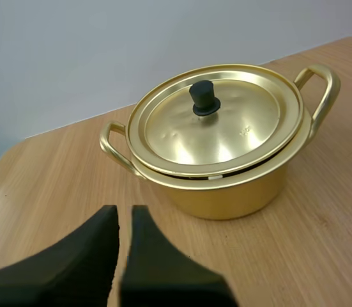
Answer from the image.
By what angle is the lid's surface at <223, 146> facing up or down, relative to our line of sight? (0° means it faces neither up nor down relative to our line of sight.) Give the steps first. Normal (right, down, forward): [-0.23, -0.70, -0.67]
Result: up by 47°
